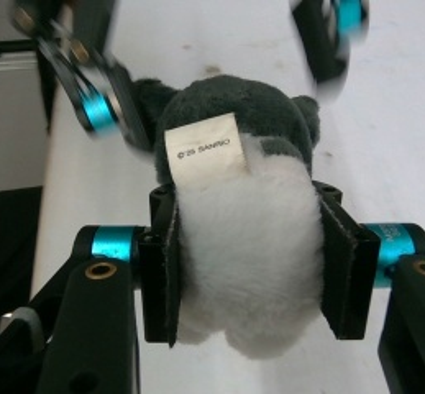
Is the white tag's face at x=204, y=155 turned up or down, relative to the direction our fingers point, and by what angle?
29 degrees up
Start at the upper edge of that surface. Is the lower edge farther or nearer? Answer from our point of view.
Nearer
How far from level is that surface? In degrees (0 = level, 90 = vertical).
22 degrees
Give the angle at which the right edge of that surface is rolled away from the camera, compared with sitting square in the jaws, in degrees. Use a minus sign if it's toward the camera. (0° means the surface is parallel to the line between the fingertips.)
-13
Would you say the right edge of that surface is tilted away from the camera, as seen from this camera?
No
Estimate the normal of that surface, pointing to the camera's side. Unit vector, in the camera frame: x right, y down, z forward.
[-0.20, -0.19, -0.96]
